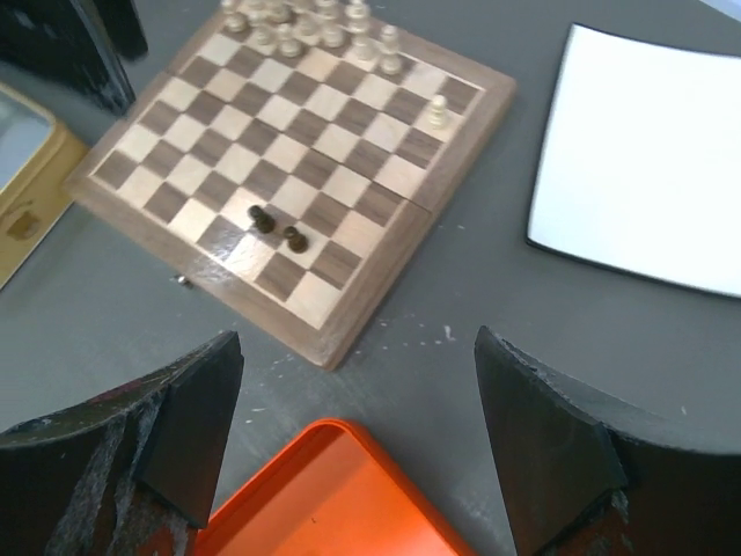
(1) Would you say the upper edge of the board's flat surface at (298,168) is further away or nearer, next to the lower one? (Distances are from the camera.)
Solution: further away
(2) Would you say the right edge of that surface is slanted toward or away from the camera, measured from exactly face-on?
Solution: toward
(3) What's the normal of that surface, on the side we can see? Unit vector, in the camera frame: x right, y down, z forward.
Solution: x=-0.10, y=-0.30, z=-0.95
